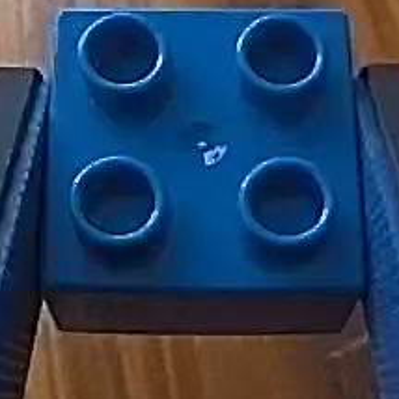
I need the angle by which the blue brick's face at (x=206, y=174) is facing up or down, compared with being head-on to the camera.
17° up
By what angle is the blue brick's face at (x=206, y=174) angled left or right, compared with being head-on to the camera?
2° right
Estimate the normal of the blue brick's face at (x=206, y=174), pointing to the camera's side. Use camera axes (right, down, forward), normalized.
[0.03, -0.27, -0.96]
